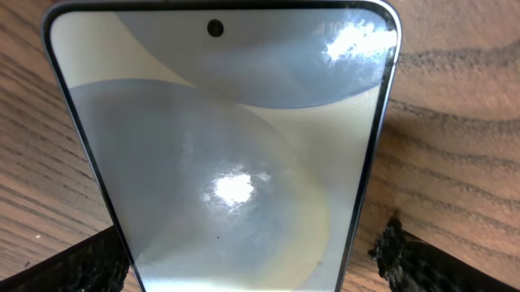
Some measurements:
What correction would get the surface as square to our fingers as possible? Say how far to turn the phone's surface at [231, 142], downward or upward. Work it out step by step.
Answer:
Normal (right, down, forward): [-0.02, 0.45, -0.89]
Fingers: [0.01, -0.44, 0.90]
Result: Turn it 1 degree up.
